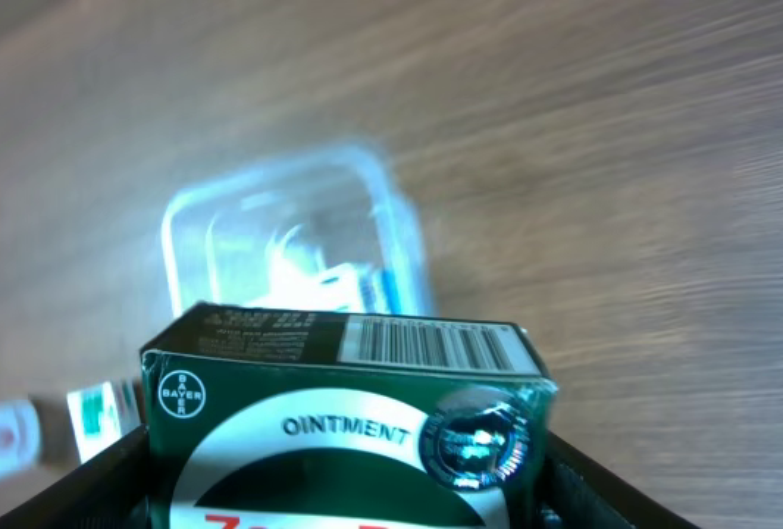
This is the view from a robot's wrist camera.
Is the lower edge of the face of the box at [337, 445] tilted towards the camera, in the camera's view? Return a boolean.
false
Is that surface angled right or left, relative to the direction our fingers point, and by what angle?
left by 3°
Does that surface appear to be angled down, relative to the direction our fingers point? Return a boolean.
false
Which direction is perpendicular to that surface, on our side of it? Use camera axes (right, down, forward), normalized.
x=0.02, y=0.18, z=-0.98
